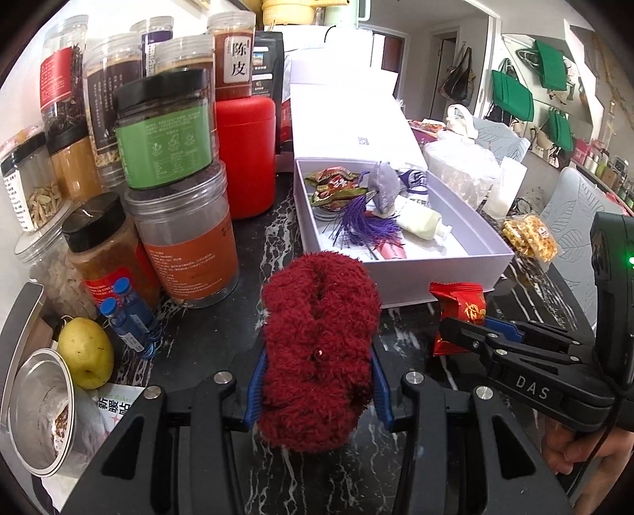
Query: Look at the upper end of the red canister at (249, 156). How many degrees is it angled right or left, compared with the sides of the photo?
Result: Left by 4 degrees
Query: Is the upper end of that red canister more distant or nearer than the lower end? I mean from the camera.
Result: Nearer
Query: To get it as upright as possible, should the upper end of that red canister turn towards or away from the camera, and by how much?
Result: Turn it towards the camera by 1 degree
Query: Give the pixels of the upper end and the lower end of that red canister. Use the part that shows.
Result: (246, 96) and (254, 216)
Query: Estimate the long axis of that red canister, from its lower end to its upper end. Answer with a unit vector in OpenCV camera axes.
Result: [0.05, -0.76, -0.65]
